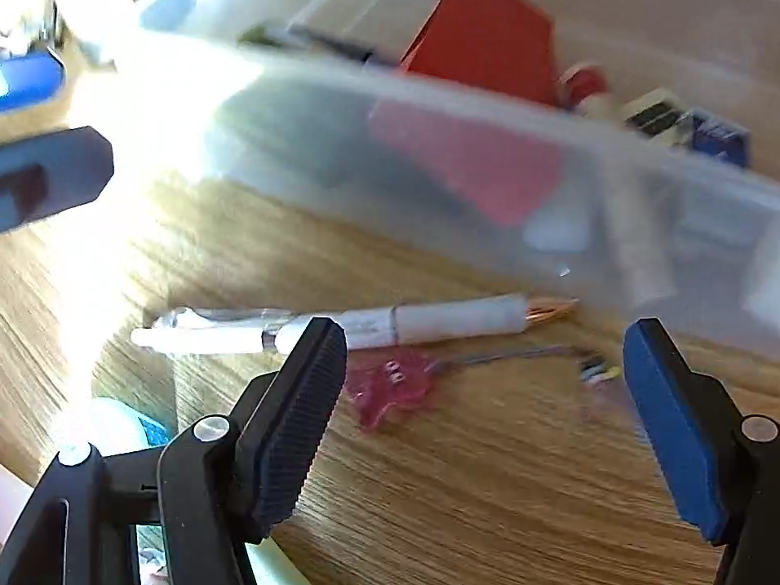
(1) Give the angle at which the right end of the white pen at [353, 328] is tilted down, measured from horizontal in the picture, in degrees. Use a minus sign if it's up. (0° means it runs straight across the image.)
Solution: -4
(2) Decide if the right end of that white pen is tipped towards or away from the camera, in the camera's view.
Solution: Towards
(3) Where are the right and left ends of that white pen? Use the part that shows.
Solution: [576, 306] and [131, 334]
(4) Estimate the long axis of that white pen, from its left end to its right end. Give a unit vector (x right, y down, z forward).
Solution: [0.99, -0.09, -0.14]
